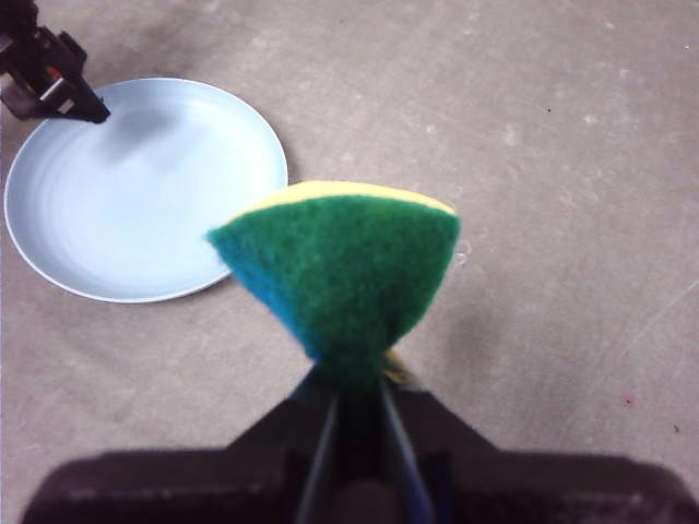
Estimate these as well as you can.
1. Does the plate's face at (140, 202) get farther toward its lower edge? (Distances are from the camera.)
No
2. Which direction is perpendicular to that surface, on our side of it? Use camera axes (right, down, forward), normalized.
x=0.11, y=-0.44, z=-0.89
